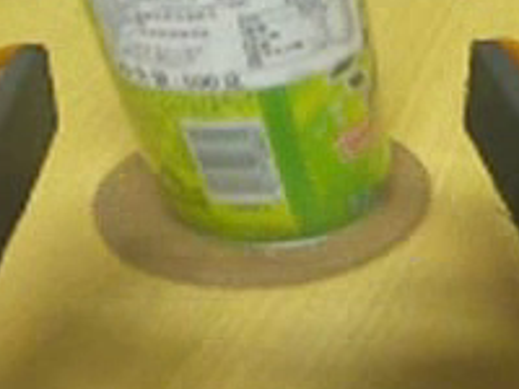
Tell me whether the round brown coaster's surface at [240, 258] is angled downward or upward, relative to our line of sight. up
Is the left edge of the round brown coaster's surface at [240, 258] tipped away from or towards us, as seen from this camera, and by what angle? away by 14 deg
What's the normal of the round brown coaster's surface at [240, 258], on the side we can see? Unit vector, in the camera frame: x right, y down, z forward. [-0.18, -0.67, -0.71]
